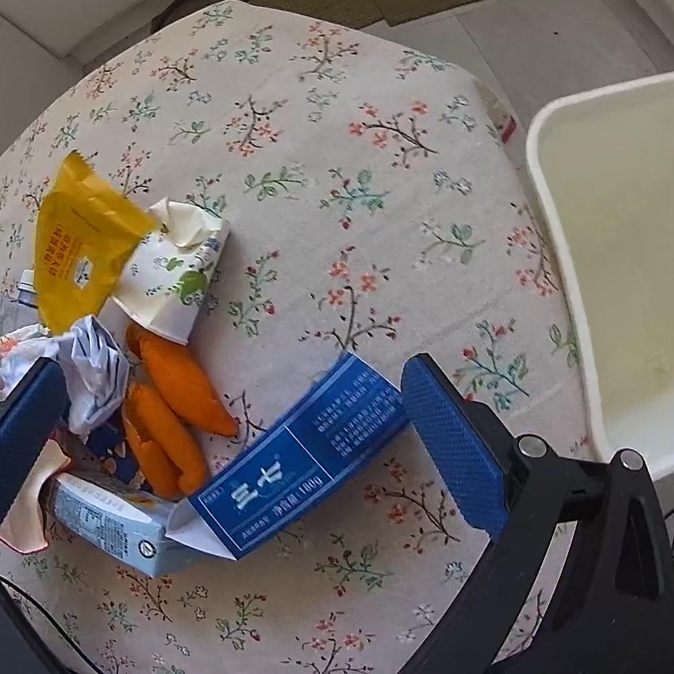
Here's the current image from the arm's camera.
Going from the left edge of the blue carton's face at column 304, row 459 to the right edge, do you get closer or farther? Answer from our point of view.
closer
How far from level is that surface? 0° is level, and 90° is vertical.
1°
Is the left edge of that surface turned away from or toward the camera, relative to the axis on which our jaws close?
away
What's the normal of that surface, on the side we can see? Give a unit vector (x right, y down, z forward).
[-0.25, -0.10, -0.96]
